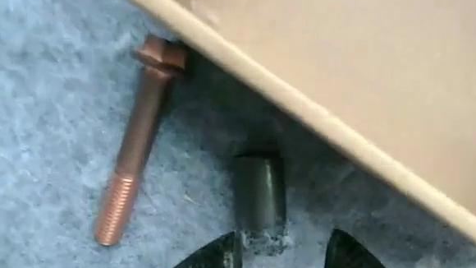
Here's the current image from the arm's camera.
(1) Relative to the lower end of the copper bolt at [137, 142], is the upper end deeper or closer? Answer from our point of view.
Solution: Closer.
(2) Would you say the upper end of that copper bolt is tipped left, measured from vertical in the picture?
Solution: No.
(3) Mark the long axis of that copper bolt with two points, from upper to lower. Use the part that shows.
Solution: [167, 40] and [107, 245]
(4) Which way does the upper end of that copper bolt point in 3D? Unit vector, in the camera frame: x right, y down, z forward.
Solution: (0.34, -0.93, -0.18)
